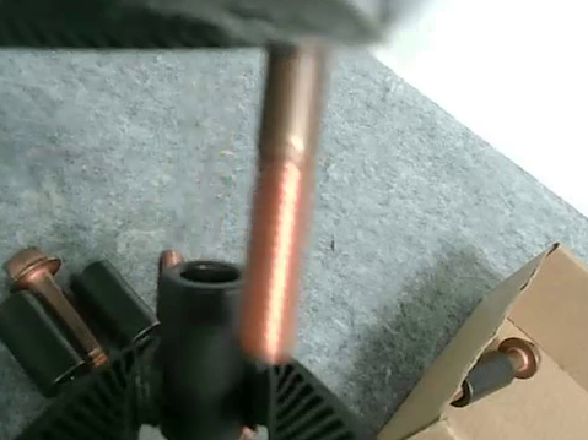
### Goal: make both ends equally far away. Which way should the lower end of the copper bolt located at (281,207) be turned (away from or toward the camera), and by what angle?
turn it away from the camera by 3°

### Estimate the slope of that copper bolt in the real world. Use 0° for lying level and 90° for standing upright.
41°

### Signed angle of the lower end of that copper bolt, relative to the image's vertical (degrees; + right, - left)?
-7

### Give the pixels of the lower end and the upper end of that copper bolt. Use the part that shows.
(261,362) and (302,44)

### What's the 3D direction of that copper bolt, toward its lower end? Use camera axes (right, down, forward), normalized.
x=-0.13, y=0.99, z=-0.03

